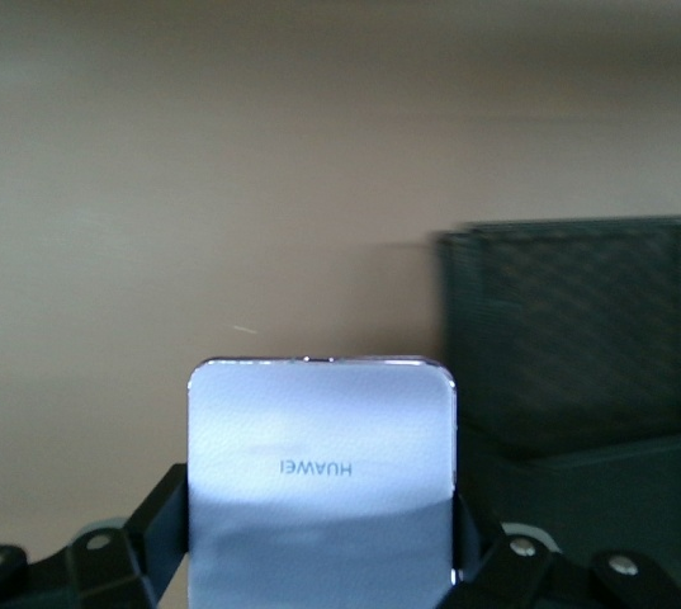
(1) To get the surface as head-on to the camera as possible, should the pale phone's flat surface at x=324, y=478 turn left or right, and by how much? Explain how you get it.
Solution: Normal (right, down, forward): x=-0.13, y=-0.04, z=-0.99
Result: turn it 10 degrees right
